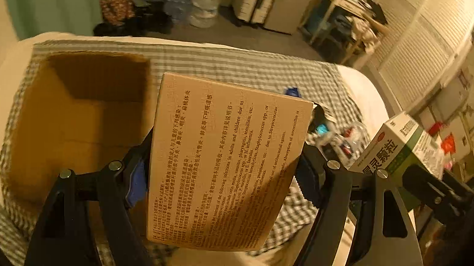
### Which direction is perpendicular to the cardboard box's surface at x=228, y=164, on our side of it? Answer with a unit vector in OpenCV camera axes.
x=0.20, y=0.25, z=-0.95

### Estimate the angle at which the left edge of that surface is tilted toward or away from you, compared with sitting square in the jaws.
toward me by 6 degrees

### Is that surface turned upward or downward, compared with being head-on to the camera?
downward

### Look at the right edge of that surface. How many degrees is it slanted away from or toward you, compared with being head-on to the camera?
away from me by 10 degrees

